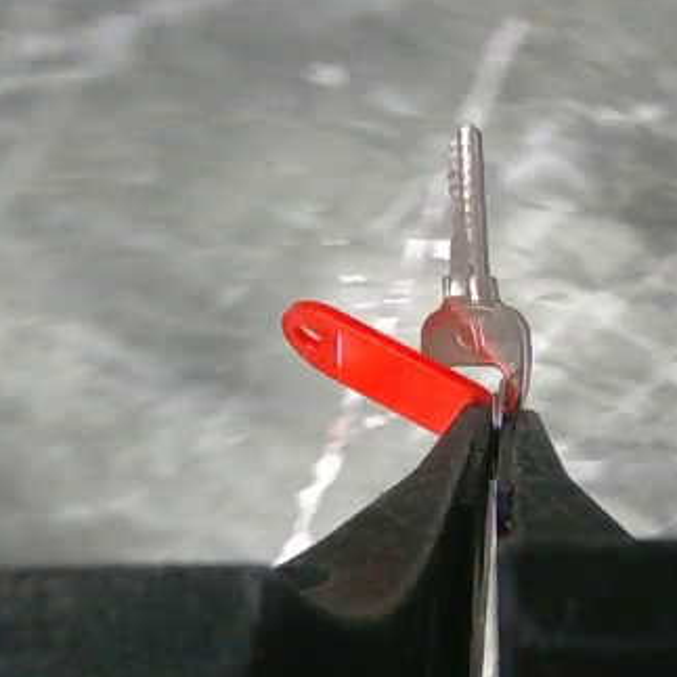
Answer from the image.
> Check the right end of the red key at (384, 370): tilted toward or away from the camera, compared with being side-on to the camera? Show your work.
Ends: right (483, 420); left (282, 318)
Axis, left to right (right, down, forward): [0.86, 0.44, -0.26]
Result: Toward the camera
